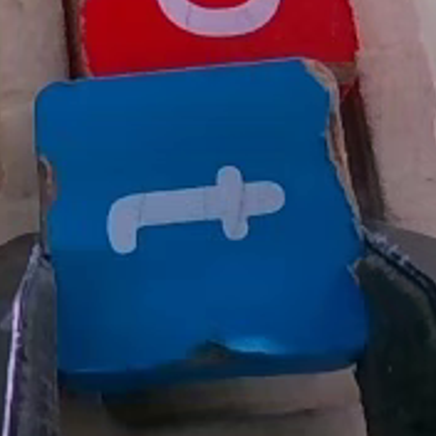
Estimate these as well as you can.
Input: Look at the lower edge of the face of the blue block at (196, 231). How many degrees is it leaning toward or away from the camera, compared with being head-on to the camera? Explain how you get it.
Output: Normal (right, down, forward): [0.01, -0.37, -0.93]
Result: toward by 21°
